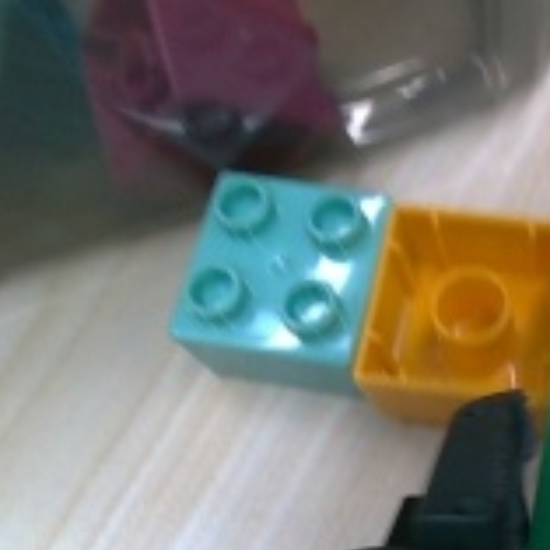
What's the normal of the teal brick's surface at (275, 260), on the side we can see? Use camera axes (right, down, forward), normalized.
[-0.35, -0.40, -0.85]
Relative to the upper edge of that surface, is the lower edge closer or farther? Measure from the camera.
Closer
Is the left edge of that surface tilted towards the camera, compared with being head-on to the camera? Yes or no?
No
